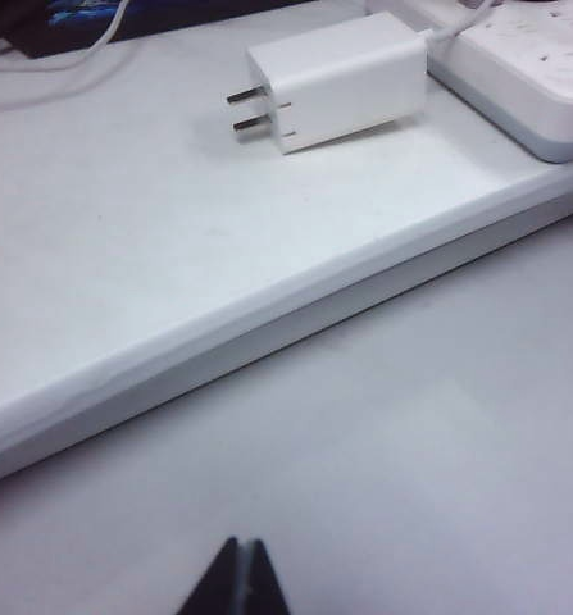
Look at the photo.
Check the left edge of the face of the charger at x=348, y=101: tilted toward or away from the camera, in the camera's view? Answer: toward the camera
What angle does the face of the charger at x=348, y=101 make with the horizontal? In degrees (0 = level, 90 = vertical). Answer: 85°
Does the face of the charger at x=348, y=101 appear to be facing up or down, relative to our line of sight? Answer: down
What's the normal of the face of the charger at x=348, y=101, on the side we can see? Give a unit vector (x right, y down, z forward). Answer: (0.34, 0.61, -0.72)
